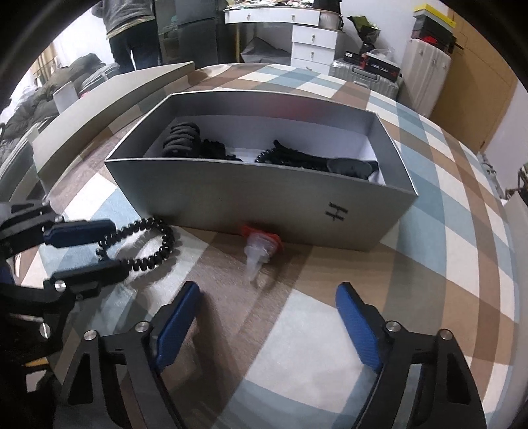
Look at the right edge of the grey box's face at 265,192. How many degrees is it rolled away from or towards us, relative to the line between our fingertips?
Towards by 7 deg
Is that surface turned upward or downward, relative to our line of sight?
Down
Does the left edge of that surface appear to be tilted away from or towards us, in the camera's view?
Away
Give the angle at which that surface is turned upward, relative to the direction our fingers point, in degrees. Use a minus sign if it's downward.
-42
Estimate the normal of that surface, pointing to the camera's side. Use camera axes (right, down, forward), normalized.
[-0.14, 0.79, -0.59]
